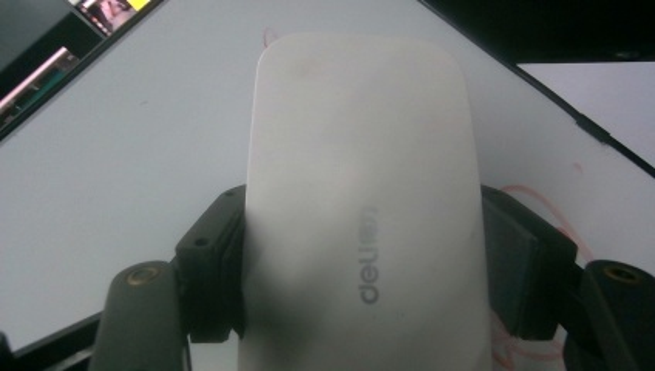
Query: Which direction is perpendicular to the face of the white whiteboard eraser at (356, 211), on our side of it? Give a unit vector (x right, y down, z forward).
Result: [0.03, -0.19, -0.98]
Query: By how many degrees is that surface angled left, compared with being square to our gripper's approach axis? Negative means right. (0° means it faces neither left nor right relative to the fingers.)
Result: -2
